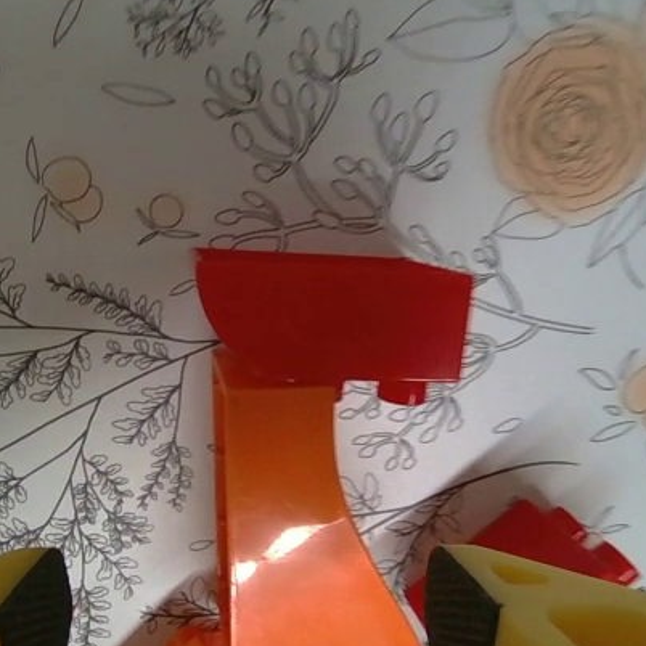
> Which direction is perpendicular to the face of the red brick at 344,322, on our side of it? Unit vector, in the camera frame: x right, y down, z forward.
[0.23, 0.24, -0.94]
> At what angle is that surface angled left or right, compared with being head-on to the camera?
16 degrees right
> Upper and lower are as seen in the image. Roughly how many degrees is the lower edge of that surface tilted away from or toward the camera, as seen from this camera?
14 degrees away from the camera
